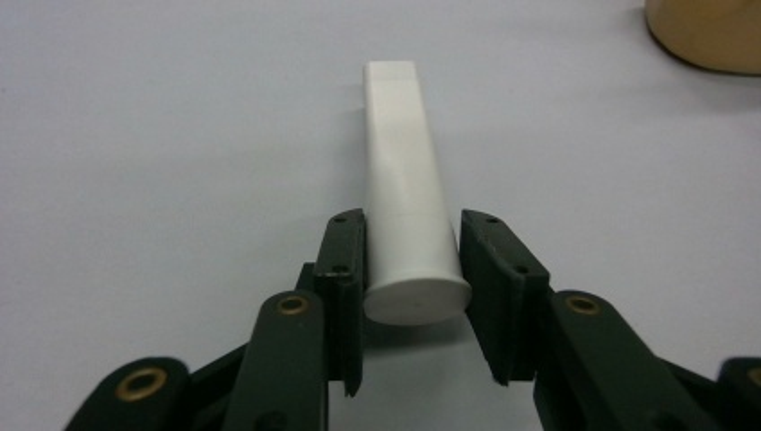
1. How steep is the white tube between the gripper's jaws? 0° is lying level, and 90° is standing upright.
3 deg
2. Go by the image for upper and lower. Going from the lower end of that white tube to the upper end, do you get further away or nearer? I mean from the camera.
further away
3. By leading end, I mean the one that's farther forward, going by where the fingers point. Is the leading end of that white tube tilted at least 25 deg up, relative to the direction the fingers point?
yep
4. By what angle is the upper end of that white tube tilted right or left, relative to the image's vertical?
left by 6 deg
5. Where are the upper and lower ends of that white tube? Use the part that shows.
[391, 58] and [417, 324]
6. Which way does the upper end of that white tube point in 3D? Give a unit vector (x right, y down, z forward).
x=-0.04, y=-0.82, z=0.58
